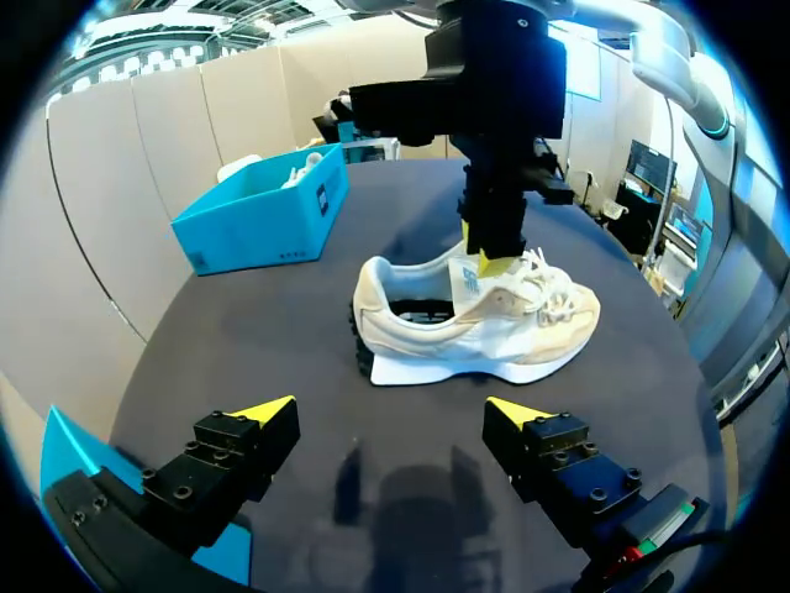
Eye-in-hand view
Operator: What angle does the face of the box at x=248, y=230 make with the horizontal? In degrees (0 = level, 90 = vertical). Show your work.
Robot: Normal (right, down, forward): x=0.01, y=0.70, z=-0.71
Up: x=-0.08, y=-0.72, z=-0.69
Result: 89°
